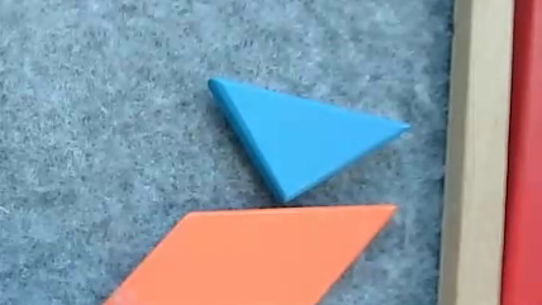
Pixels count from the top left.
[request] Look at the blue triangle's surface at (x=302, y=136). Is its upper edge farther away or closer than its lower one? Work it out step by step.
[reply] Normal (right, down, forward): x=0.20, y=-0.20, z=-0.96
Result: Farther away.
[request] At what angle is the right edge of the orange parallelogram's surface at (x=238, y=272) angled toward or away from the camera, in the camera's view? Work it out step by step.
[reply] Normal (right, down, forward): x=0.21, y=-0.25, z=-0.94
Result: 9 degrees away.
